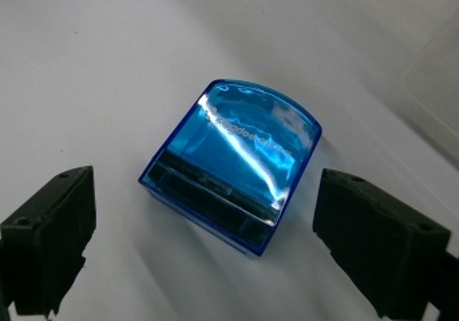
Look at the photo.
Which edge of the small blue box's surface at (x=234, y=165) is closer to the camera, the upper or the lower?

The lower edge

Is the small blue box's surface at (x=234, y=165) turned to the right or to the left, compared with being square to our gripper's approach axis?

To the left

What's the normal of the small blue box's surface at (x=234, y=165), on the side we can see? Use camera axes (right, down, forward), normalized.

(0.02, -0.36, -0.93)

